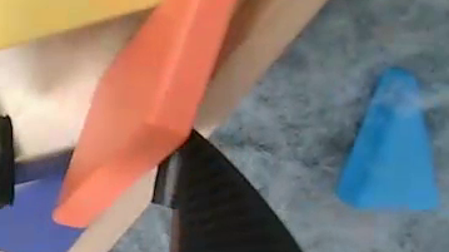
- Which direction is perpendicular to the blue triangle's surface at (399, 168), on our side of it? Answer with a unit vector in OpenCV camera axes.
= x=0.53, y=0.46, z=-0.71
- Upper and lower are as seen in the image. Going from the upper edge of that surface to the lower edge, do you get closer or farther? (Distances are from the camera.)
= Farther
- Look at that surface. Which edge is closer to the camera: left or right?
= Left
